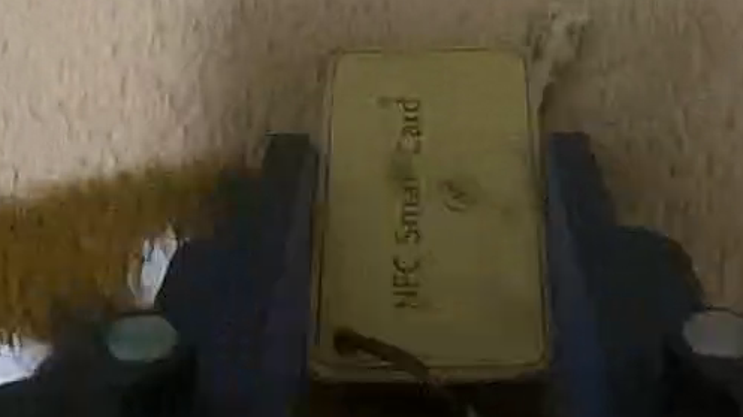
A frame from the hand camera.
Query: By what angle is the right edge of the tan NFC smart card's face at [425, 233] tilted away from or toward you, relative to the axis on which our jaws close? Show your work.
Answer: Normal (right, down, forward): [-0.11, -0.35, -0.93]
Line between the fingertips: [1.00, 0.01, -0.06]
Result: toward me by 3°
